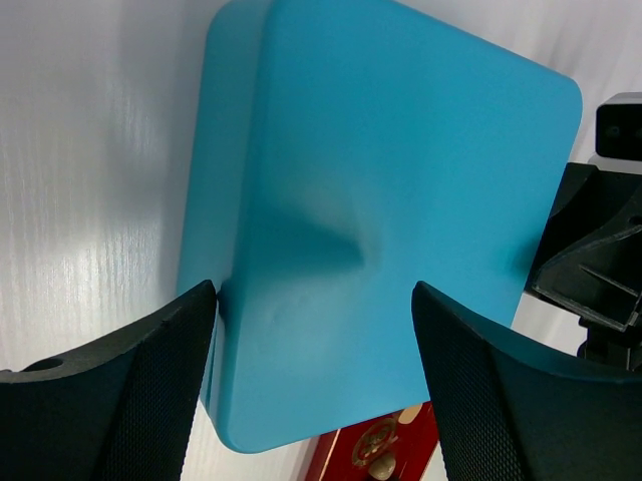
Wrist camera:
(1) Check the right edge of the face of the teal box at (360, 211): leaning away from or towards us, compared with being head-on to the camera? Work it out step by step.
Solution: Normal (right, down, forward): (0.49, 0.33, -0.81)
Result: Away
